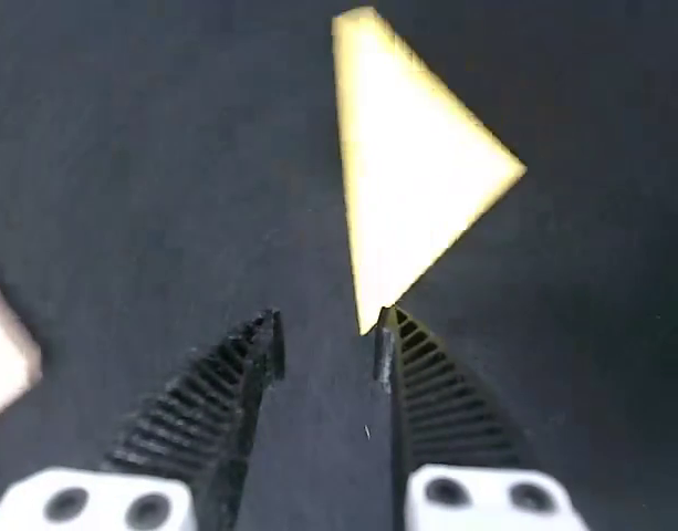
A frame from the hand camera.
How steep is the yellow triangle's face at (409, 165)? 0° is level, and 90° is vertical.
0 deg
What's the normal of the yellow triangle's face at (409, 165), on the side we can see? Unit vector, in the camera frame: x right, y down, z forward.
(-0.05, 0.28, -0.96)
